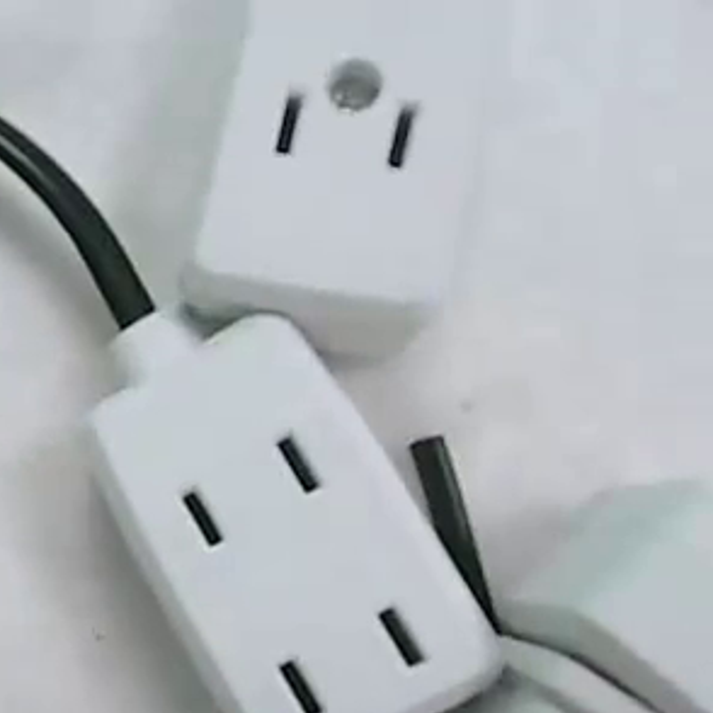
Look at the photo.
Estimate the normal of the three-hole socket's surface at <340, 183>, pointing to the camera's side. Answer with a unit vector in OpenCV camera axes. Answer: [0.15, -0.18, -0.97]
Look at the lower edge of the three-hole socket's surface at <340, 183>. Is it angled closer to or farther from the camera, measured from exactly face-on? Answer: closer
